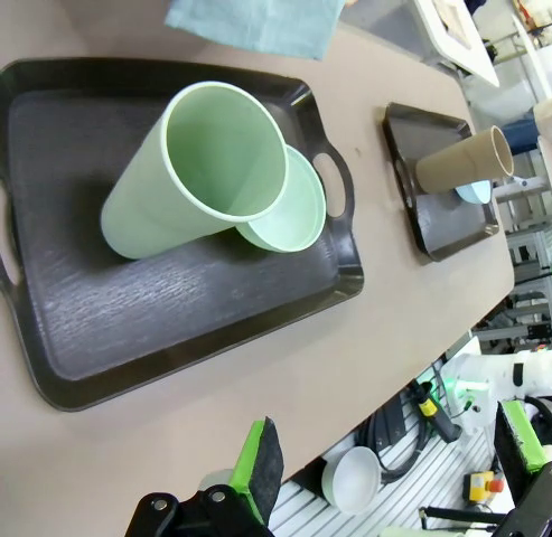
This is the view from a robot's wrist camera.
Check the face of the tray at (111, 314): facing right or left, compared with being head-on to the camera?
right
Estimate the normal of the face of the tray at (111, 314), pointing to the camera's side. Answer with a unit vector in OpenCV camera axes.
(0.62, -0.19, -0.76)
